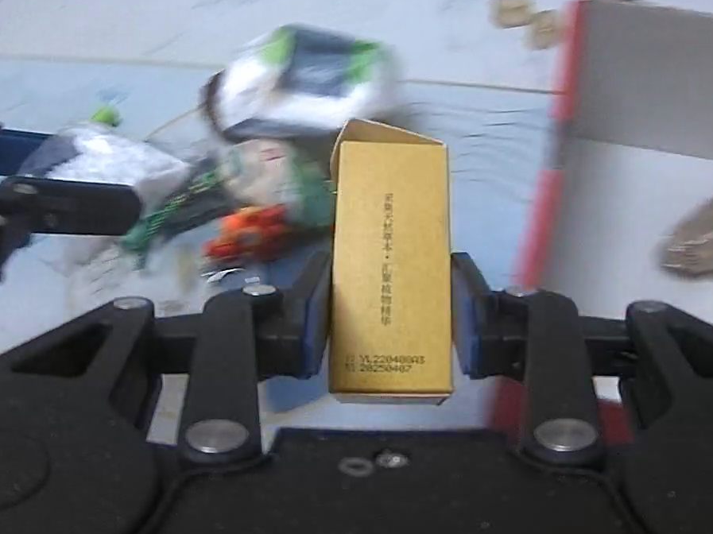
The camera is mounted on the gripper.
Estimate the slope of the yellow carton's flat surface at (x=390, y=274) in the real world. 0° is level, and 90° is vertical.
16°
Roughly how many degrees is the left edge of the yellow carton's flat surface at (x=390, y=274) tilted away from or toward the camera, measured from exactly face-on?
4° toward
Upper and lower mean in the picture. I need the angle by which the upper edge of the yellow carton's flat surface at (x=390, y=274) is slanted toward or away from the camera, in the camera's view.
16° away
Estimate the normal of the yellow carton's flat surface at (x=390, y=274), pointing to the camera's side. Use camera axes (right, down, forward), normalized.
(0.02, -0.29, -0.96)
